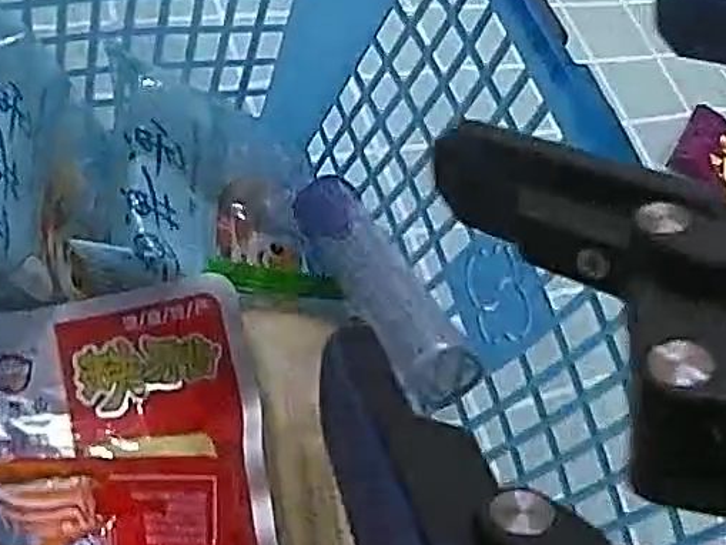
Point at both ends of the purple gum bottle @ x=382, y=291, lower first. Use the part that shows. x=457, y=399 and x=306, y=183
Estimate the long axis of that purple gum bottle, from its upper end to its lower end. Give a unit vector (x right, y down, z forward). [0.50, 0.71, -0.49]
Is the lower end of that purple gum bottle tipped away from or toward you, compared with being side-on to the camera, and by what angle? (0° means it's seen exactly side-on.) Toward me by 28 degrees.
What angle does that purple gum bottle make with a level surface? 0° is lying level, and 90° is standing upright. 14 degrees.
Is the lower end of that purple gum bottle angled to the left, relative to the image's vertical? No.
